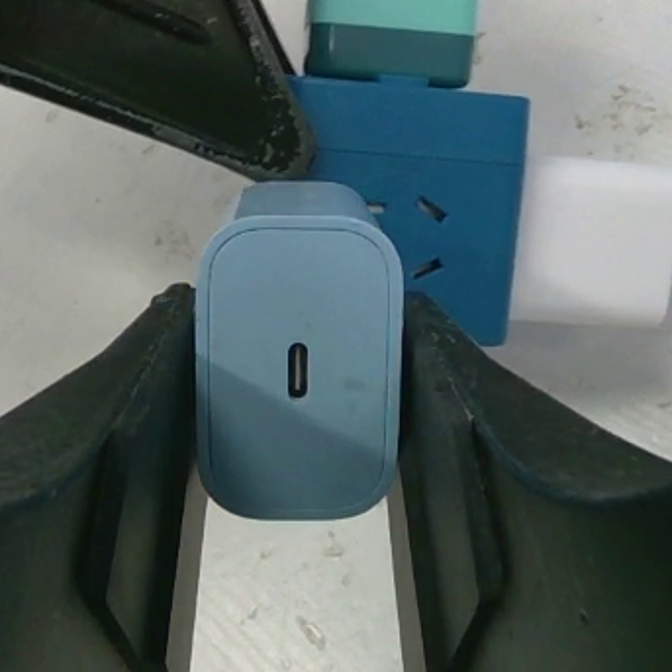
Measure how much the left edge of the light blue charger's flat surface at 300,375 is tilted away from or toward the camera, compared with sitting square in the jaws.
toward by 1°
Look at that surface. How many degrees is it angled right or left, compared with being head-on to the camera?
right by 1°
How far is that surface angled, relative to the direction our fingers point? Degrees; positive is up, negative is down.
43
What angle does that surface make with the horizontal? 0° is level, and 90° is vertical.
42°
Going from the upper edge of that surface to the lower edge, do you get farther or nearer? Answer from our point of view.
farther
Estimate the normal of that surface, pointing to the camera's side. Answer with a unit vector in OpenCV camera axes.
x=0.06, y=0.28, z=-0.96
